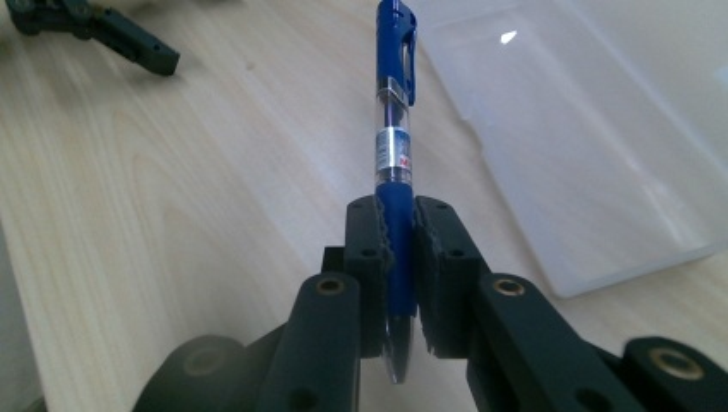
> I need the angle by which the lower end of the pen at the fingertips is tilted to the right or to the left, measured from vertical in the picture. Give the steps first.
Ends: lower (402, 382); upper (392, 0)
Result: Right by 2°.
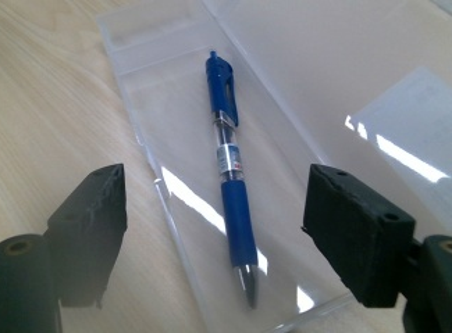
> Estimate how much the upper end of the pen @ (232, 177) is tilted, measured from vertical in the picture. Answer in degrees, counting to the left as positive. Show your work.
Ends: upper (215, 51); lower (249, 307)
Result: 7
